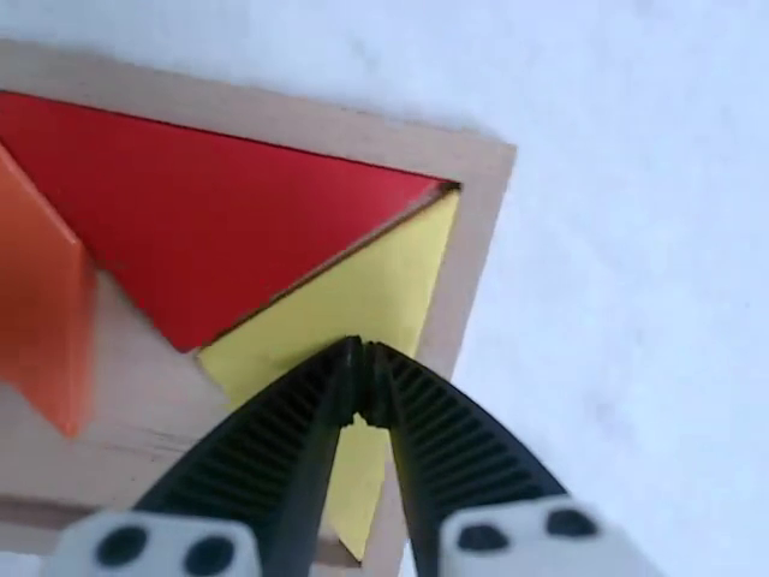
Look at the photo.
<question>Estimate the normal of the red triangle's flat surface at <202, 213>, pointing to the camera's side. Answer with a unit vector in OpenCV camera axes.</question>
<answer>x=-0.01, y=0.25, z=-0.97</answer>
